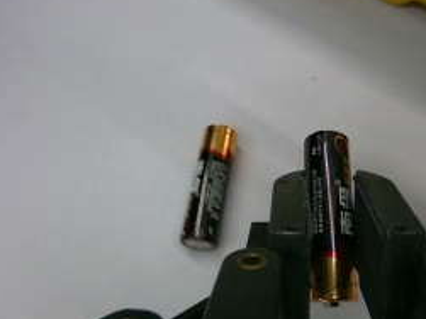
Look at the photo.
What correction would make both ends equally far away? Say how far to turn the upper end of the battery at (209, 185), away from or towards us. Turn it towards us by 22 deg
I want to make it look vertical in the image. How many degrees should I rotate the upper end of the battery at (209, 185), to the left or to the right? Turn it left by 12 deg
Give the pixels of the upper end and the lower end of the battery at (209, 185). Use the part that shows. (222, 124) and (195, 248)
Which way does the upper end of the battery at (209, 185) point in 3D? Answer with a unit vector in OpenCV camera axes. [0.19, -0.88, 0.42]
